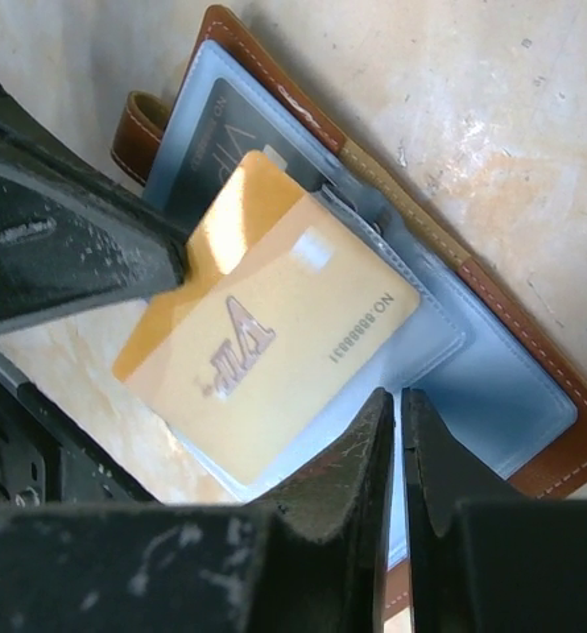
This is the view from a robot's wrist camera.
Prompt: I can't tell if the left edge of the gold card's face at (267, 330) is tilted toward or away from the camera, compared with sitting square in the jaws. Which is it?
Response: Away from the camera.

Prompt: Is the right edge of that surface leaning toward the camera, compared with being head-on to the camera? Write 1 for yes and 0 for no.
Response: 1

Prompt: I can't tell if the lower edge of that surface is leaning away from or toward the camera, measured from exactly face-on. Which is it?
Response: Away from the camera.

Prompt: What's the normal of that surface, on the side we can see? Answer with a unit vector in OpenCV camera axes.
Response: x=-0.39, y=0.30, z=-0.87

